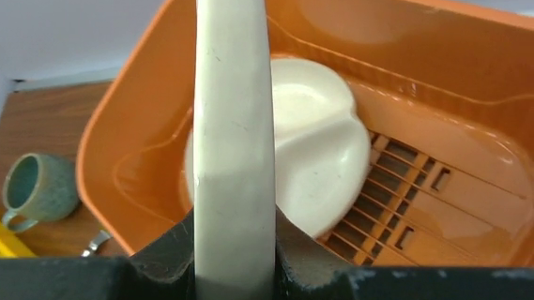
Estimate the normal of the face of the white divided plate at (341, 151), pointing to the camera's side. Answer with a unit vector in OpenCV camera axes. [-0.46, -0.21, -0.86]
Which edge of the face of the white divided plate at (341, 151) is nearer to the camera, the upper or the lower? The lower edge
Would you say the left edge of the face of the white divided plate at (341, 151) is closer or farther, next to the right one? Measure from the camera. Farther
